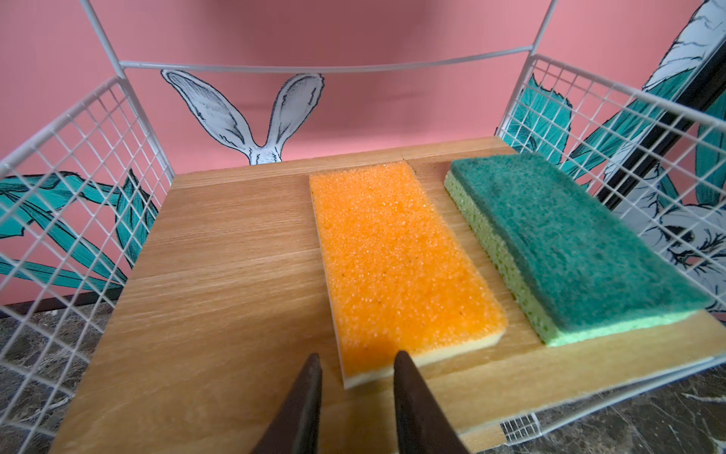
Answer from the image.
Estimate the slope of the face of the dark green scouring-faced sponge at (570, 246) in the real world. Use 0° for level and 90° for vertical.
1 degree

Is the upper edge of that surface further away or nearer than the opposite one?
Further away

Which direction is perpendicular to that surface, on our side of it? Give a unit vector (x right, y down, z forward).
(0.00, -0.70, -0.72)

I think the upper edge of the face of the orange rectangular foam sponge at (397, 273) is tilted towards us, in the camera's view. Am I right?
No

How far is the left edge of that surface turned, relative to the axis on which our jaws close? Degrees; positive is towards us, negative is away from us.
-2

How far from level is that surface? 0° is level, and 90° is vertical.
2 degrees

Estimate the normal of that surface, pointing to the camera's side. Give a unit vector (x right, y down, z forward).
(0.00, -0.68, -0.74)

